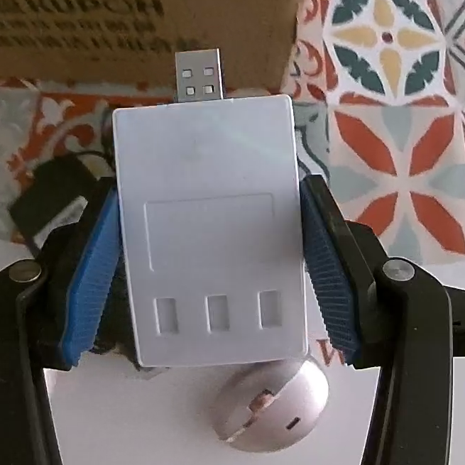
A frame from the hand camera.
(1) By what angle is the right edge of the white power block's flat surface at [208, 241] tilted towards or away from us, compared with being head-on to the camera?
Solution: 3° towards
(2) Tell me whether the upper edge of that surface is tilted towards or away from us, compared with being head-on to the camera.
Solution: towards
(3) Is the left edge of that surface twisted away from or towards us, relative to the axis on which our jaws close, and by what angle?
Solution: 3° away
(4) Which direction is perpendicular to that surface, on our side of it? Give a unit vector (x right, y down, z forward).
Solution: [0.00, 0.17, -0.99]
